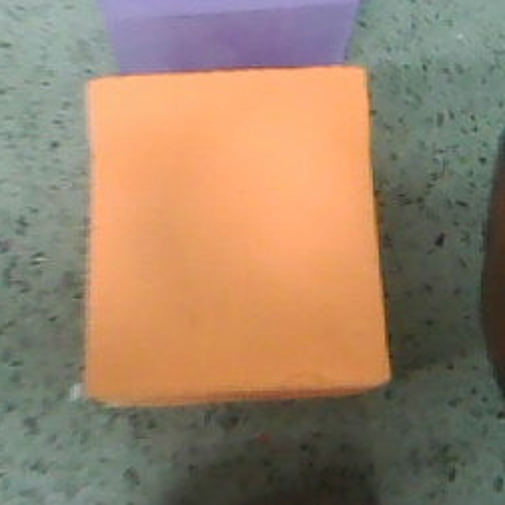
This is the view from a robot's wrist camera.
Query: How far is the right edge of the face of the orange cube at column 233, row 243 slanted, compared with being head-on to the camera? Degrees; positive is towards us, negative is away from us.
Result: 1
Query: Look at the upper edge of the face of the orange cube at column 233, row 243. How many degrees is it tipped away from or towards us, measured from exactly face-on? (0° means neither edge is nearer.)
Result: 10 degrees away.
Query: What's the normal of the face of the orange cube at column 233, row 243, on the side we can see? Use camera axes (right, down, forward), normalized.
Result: x=0.00, y=-0.17, z=-0.99
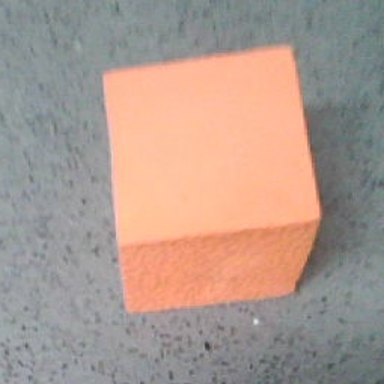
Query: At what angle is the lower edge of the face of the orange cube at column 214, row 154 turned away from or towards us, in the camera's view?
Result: 33 degrees towards.
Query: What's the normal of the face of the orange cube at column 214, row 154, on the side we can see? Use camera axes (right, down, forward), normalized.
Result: x=0.01, y=-0.50, z=-0.87
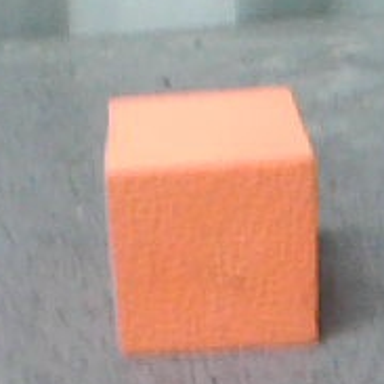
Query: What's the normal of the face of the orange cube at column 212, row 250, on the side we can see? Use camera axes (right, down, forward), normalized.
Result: x=0.06, y=0.38, z=-0.92
